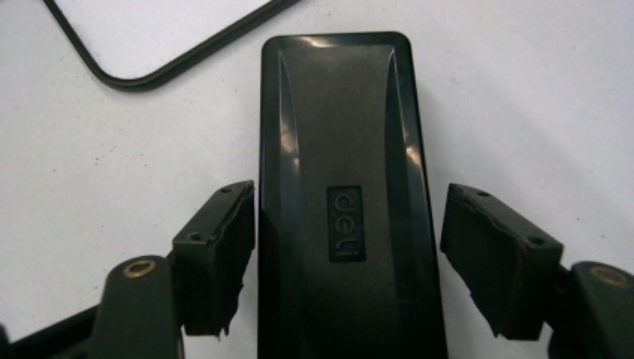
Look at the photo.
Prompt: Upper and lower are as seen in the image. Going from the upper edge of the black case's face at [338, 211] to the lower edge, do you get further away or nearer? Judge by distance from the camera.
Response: nearer

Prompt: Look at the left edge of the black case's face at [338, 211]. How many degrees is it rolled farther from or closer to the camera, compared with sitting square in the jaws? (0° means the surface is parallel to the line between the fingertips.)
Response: farther by 1 degree

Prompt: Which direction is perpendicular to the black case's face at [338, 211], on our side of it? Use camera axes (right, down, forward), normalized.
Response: (-0.01, -0.24, -0.97)

